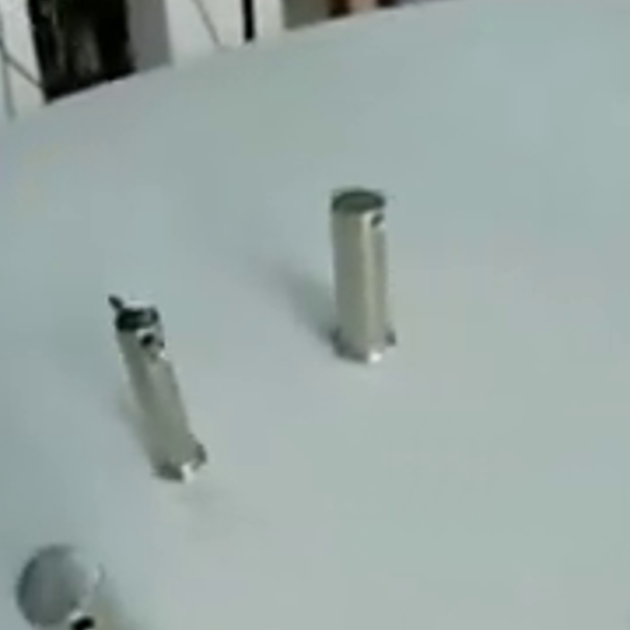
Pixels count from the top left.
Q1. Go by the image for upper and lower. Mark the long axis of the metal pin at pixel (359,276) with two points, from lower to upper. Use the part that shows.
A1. (366,362) and (354,190)

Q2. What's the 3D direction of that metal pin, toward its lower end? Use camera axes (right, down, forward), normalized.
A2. (0.09, 0.80, 0.59)

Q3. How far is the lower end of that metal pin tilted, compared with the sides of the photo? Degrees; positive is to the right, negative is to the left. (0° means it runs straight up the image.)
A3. 4

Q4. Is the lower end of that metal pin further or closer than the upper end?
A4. further

